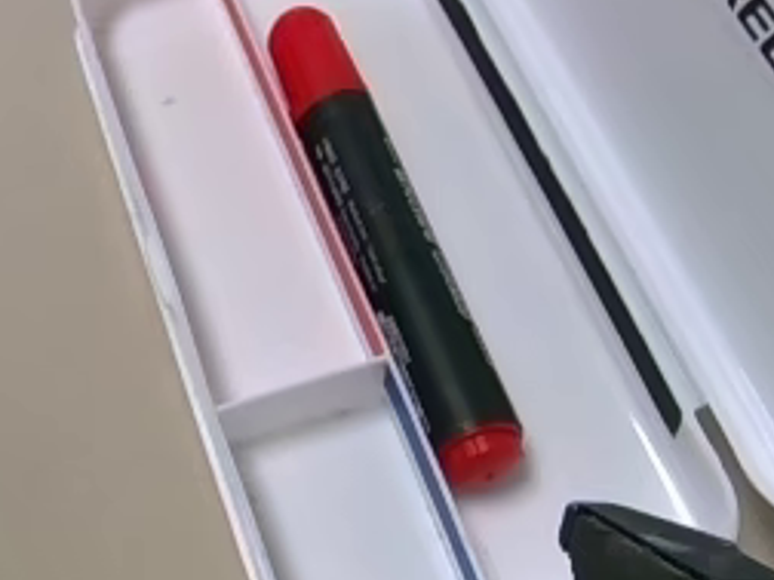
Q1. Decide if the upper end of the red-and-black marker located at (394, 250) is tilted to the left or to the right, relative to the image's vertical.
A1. Left

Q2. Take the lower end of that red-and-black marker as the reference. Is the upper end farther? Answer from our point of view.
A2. Yes

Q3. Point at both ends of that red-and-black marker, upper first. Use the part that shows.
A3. (290, 10) and (494, 484)

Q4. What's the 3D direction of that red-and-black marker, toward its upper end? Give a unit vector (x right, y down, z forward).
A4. (-0.34, -0.79, 0.51)

